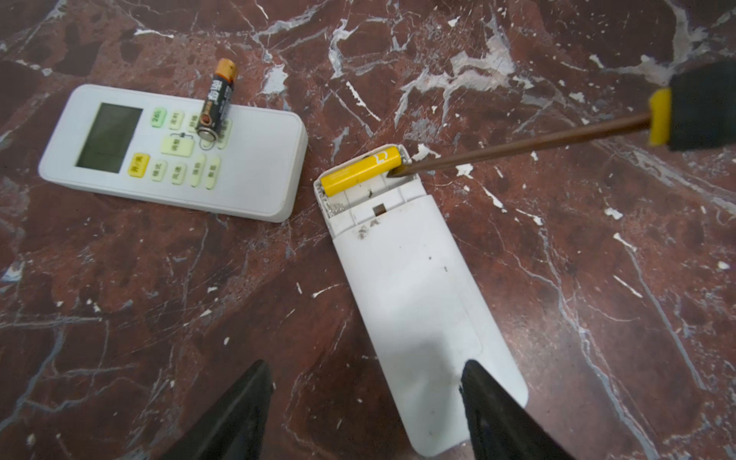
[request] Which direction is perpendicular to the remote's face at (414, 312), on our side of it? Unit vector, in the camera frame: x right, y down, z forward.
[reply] [0.00, -0.21, -0.98]
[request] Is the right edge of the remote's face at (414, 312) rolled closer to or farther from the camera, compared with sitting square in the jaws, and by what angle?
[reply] 1° closer
